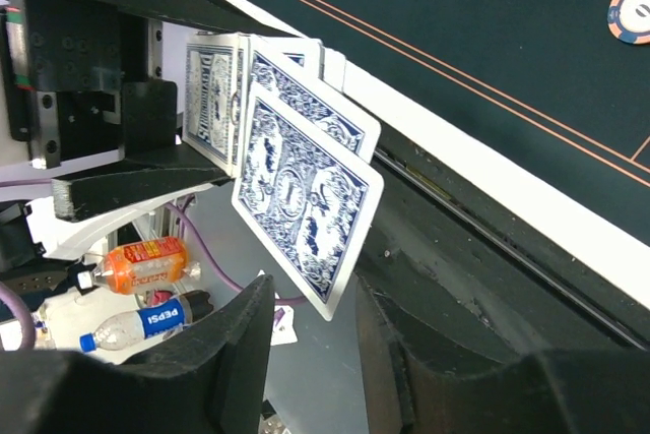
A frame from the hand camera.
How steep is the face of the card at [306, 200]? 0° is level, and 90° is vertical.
4°.
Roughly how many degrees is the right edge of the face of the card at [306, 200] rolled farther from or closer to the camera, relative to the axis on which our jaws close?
Closer by 51°.
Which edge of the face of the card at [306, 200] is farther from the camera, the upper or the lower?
Lower.
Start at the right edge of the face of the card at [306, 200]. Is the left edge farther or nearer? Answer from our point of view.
Farther.
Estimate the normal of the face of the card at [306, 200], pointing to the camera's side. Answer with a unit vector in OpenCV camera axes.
x=-0.77, y=0.12, z=-0.63
